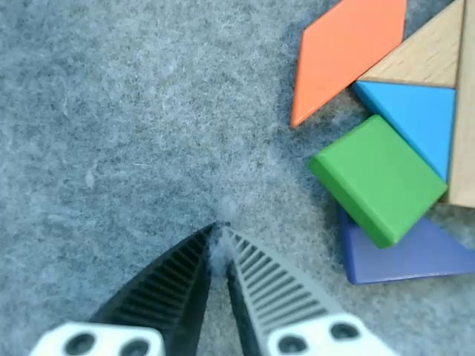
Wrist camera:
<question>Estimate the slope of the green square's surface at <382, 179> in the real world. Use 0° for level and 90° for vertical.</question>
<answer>27 degrees.</answer>
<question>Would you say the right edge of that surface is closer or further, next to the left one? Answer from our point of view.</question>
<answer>Further.</answer>
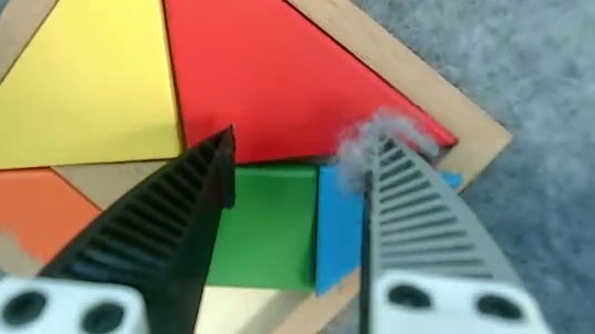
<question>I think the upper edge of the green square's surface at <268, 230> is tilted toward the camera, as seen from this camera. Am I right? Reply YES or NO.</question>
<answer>YES</answer>
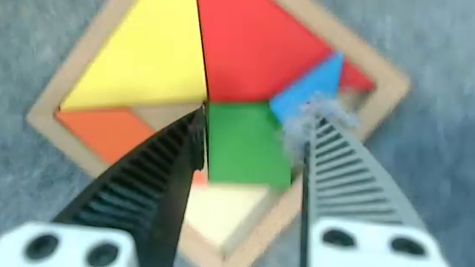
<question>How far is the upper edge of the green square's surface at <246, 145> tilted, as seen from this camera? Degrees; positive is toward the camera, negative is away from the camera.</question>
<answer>18</answer>
